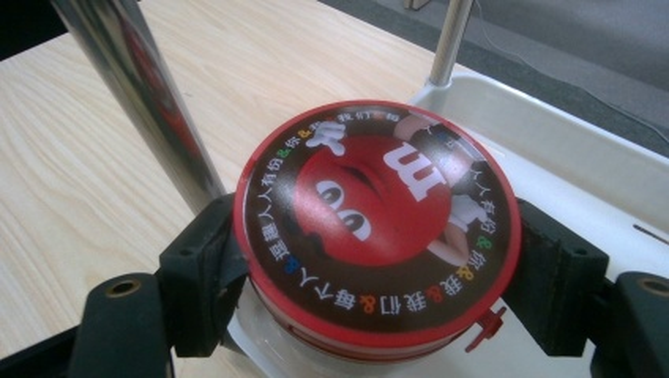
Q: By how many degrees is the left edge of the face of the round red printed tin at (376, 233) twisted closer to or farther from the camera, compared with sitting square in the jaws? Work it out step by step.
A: Normal (right, down, forward): [0.03, -0.51, -0.86]
Line between the fingertips: [1.00, 0.01, 0.01]
Result: closer by 1 deg
